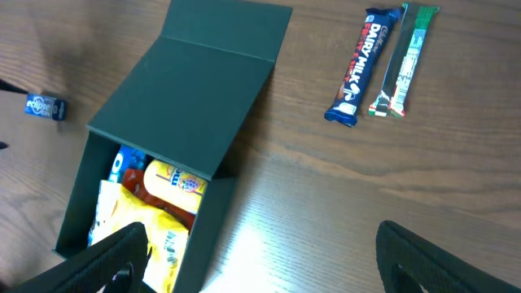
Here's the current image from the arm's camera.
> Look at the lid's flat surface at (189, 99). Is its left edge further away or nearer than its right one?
further away
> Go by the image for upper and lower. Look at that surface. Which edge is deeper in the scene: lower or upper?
upper
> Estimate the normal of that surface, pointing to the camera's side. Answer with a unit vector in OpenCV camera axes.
[-0.13, -0.46, -0.88]
